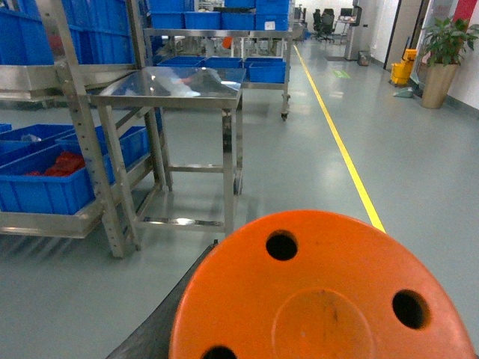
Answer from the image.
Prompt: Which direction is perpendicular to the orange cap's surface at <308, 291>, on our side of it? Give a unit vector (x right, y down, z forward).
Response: (-0.06, -0.64, -0.77)

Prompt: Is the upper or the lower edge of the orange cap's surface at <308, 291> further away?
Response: Upper.

